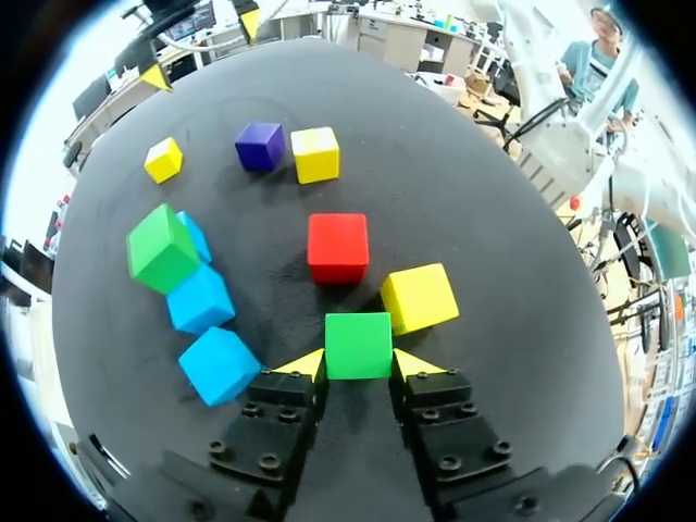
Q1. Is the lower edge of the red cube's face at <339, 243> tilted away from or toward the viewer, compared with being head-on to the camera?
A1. toward

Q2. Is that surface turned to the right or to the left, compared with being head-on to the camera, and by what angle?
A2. right by 1 deg

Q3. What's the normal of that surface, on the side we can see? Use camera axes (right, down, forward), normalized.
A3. (0.05, -0.38, -0.92)

